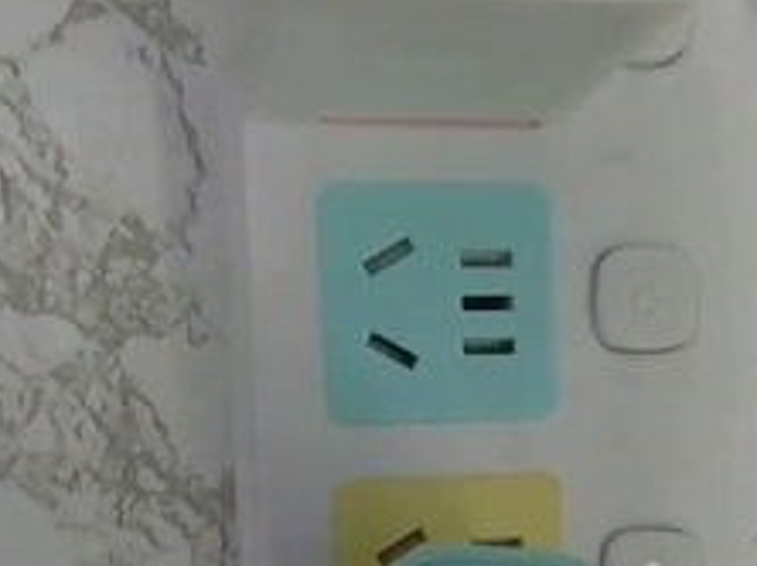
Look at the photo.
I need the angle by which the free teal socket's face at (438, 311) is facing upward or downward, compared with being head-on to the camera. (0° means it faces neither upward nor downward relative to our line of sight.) 6 degrees upward.
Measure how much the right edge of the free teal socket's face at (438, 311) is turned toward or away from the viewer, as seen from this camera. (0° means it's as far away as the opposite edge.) 10 degrees away from the viewer.
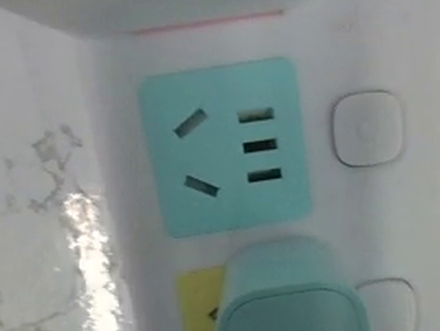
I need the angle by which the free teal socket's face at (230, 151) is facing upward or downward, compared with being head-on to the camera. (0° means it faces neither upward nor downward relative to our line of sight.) 3 degrees downward.
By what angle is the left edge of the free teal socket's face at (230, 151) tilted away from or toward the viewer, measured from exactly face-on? 1 degree away from the viewer.
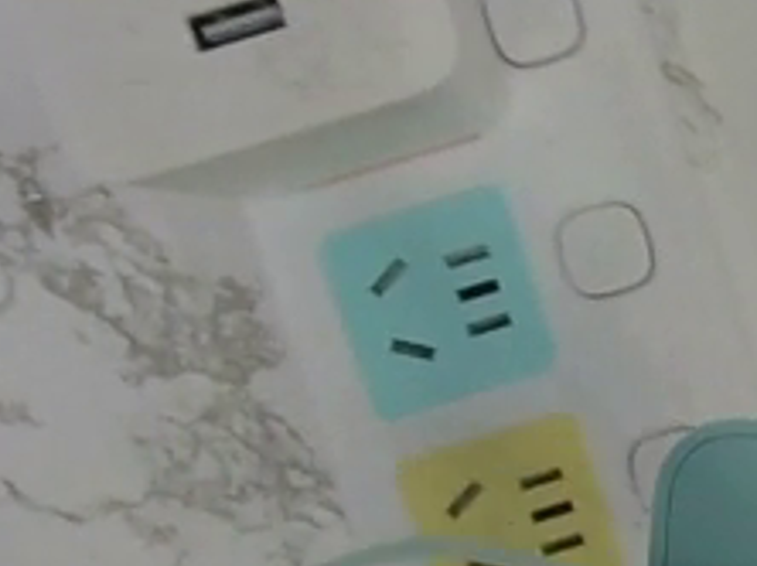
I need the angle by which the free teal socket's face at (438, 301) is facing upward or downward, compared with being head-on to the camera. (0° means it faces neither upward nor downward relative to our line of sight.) 1 degree downward.
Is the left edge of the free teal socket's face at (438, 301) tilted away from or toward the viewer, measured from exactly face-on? Away from the viewer.
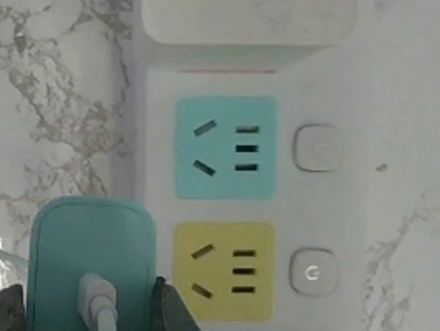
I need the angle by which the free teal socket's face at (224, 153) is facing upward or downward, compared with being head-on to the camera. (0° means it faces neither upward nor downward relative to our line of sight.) 0 degrees.
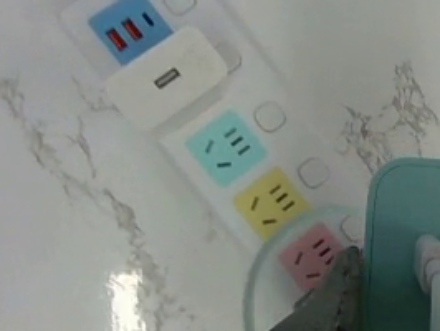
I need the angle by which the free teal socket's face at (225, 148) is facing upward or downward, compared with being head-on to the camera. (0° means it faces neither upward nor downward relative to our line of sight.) 4 degrees upward.
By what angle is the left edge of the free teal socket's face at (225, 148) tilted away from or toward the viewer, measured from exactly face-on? 0 degrees.
